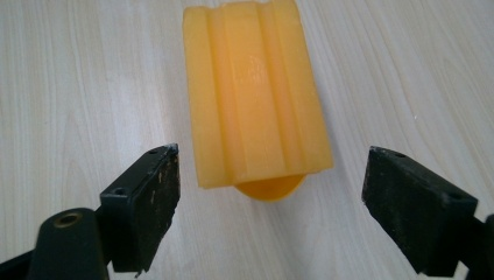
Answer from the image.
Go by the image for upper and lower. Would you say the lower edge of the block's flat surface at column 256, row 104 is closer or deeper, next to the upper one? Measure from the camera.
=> closer
